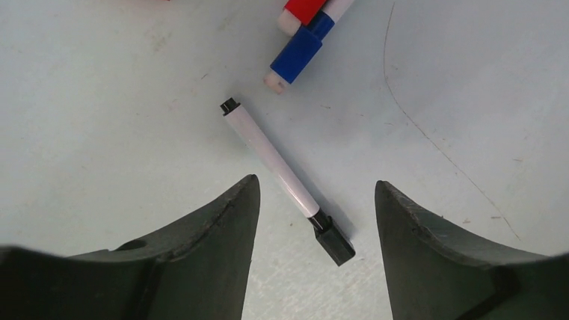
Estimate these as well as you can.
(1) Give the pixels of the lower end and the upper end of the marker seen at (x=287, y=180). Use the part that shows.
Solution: (x=349, y=259) and (x=226, y=101)
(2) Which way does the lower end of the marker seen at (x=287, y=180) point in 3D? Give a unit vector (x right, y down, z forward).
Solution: x=0.59, y=0.77, z=0.24
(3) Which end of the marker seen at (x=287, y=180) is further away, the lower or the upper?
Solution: the lower end
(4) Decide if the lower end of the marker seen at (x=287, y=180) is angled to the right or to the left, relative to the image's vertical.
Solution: to the right
